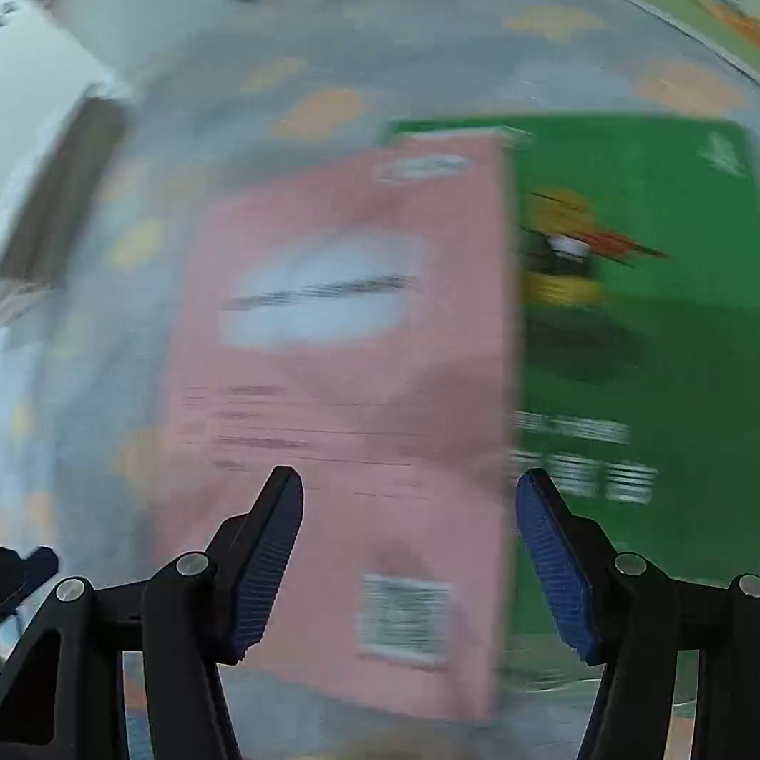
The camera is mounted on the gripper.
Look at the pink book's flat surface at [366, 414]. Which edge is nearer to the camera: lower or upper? The lower edge.
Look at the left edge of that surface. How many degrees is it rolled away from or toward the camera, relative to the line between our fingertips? 19° away from the camera.
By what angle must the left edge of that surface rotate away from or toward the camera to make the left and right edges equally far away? Turn it 24° toward the camera.
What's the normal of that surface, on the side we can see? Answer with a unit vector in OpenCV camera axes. [-0.38, -0.21, -0.90]
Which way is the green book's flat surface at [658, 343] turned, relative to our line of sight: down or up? Up.
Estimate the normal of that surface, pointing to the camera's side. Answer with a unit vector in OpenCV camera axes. [-0.39, -0.21, -0.90]
